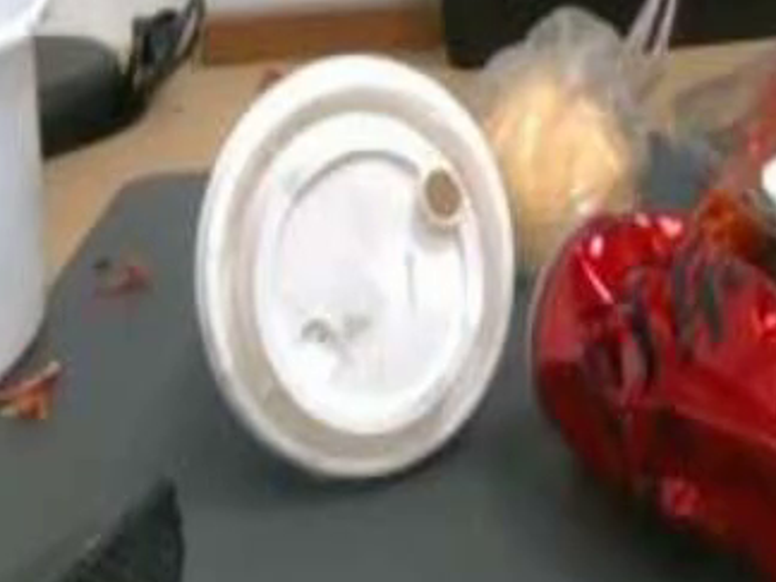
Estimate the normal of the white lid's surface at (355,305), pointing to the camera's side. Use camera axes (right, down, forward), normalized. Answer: [0.17, 0.07, -0.98]
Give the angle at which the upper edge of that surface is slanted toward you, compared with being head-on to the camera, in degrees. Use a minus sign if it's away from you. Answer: 4
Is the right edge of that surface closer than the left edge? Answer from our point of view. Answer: No.
